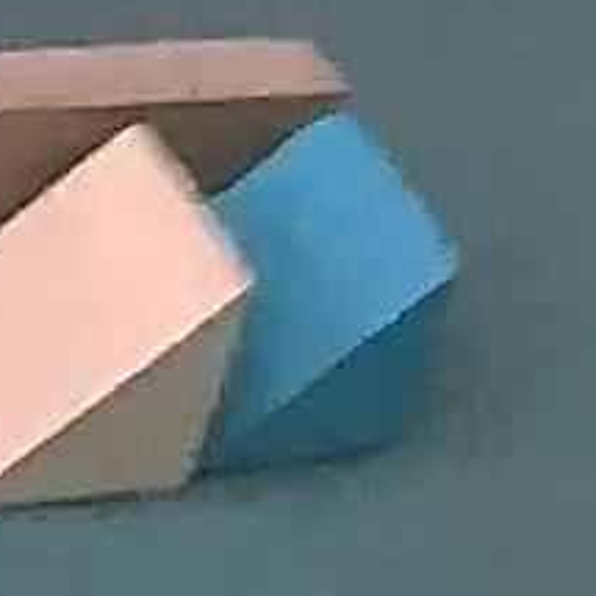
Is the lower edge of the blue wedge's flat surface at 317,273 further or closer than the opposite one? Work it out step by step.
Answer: Normal (right, down, forward): [-0.36, -0.47, -0.80]
Result: Closer.
